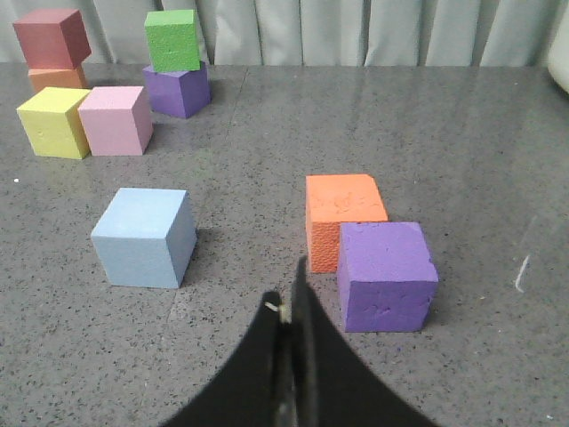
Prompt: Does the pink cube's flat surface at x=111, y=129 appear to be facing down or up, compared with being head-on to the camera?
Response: Down

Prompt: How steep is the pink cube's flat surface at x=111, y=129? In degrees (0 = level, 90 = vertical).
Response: 89 deg

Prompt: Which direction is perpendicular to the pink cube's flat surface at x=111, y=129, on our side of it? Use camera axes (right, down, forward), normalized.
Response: [0.03, 0.66, -0.75]

